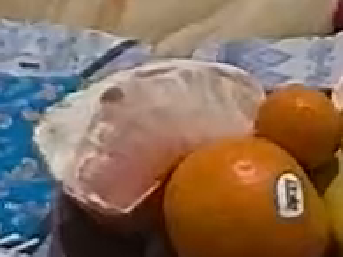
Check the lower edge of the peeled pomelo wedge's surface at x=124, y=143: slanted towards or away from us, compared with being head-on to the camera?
towards
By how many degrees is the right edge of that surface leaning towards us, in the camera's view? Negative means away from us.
-23
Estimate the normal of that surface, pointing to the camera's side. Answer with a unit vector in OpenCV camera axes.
(0.37, -0.48, -0.79)
